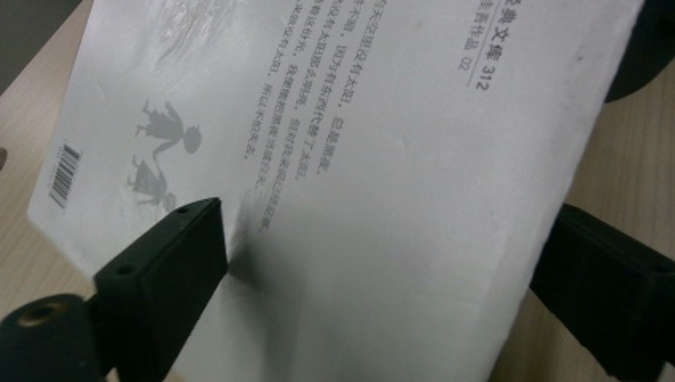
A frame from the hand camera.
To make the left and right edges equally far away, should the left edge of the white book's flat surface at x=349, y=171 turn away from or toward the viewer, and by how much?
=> Turn it 28° toward the viewer
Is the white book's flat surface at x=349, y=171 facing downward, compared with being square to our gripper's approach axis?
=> No
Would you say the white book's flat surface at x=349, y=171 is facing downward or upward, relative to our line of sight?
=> Up
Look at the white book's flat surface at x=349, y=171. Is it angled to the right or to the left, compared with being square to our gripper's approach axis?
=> Left
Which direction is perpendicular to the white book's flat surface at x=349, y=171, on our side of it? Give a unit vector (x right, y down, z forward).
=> x=-0.50, y=-0.11, z=-0.86
